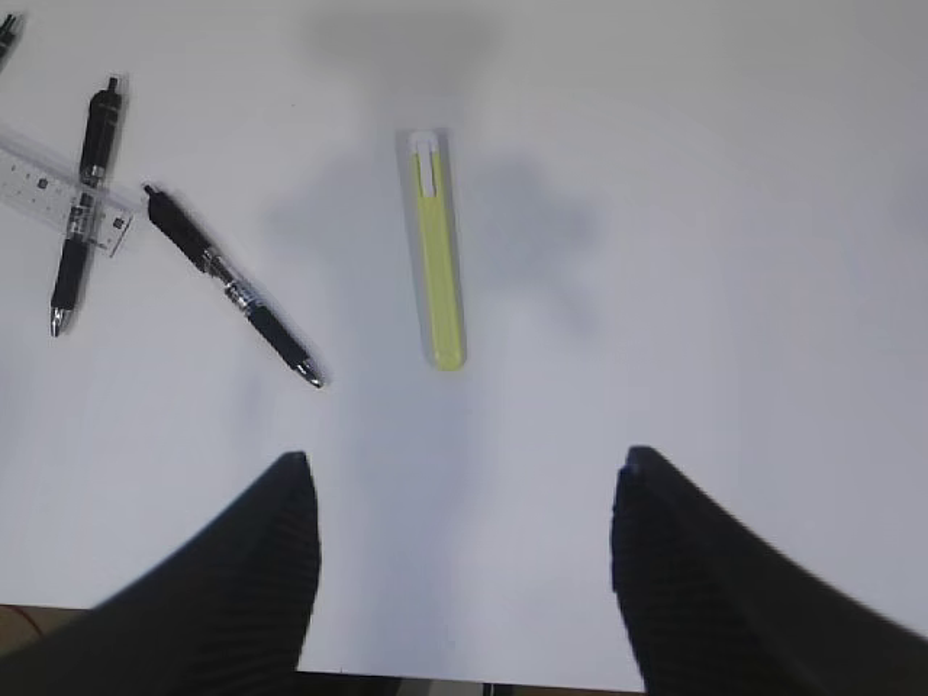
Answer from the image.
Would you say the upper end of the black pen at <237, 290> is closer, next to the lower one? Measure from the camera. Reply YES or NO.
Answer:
NO
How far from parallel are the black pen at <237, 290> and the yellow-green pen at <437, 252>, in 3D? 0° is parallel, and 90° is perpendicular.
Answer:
37°
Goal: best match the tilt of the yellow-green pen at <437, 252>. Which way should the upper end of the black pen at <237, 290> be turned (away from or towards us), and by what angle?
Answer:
turn it 14° towards us
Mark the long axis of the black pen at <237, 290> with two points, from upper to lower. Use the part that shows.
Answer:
<143, 187> and <322, 385>
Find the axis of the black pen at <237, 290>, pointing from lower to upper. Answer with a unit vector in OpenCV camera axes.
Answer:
x=-0.68, y=-0.72, z=0.09
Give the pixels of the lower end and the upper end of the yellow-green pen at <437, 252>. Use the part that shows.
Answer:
<451, 370> and <423, 130>
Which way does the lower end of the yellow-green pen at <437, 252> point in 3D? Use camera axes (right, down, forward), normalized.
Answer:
x=0.12, y=0.99, z=0.00
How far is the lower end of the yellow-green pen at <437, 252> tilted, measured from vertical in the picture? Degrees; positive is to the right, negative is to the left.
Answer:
7
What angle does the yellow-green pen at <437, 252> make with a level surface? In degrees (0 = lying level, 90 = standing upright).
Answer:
2°
